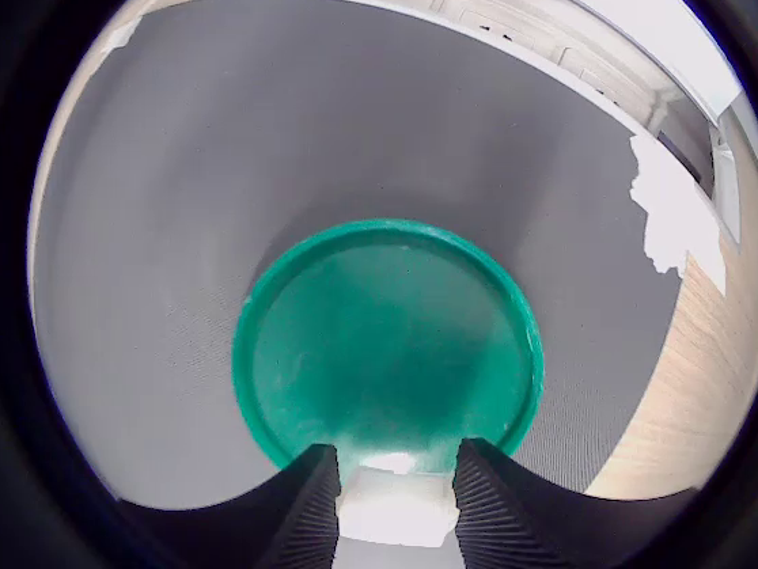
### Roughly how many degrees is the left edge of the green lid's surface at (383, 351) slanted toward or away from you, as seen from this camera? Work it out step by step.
Normal (right, down, forward): x=-0.03, y=-0.01, z=-1.00
Result: 1° away from me

